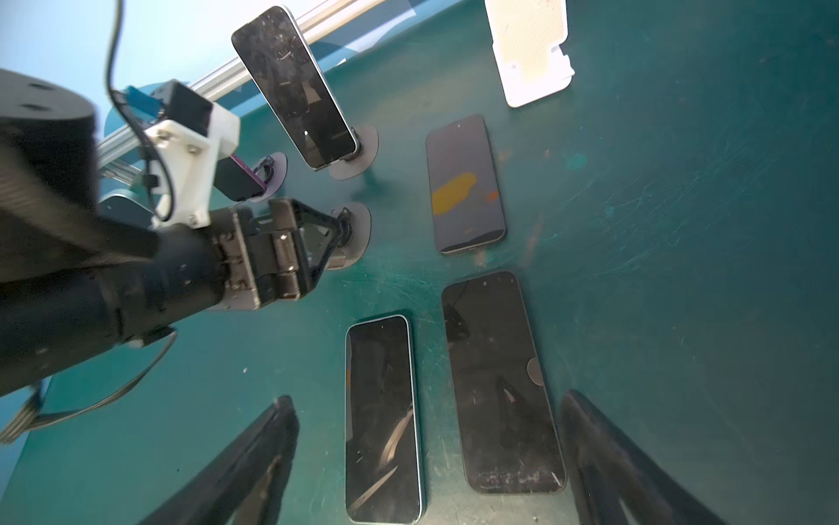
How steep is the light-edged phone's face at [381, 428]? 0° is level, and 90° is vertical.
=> 2 degrees
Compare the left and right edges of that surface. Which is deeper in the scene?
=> The left edge
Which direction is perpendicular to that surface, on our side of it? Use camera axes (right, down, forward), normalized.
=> [-0.42, -0.29, -0.86]
